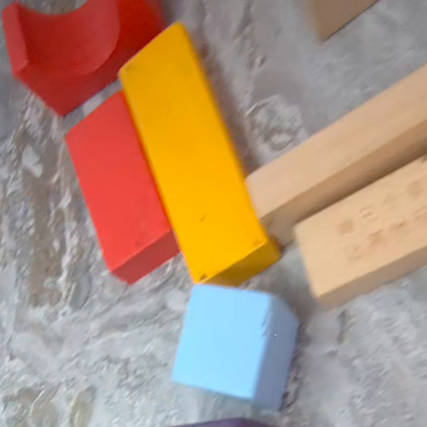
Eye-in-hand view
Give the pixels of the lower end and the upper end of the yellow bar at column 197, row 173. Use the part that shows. column 235, row 285 and column 151, row 38
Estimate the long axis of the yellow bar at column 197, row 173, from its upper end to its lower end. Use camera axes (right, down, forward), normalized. x=0.31, y=0.78, z=-0.54
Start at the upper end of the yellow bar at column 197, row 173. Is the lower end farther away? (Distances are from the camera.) Nope
